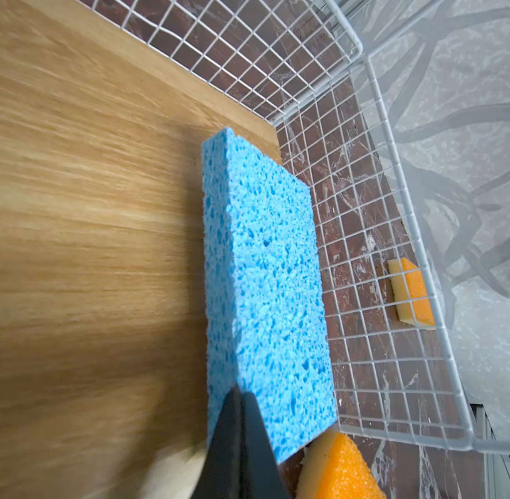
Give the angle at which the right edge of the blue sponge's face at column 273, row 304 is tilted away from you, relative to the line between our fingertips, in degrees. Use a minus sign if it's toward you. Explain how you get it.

Normal (right, down, forward): x=0.77, y=-0.20, z=-0.61
Line between the fingertips: x=1.00, y=0.00, z=0.06
Result: 47

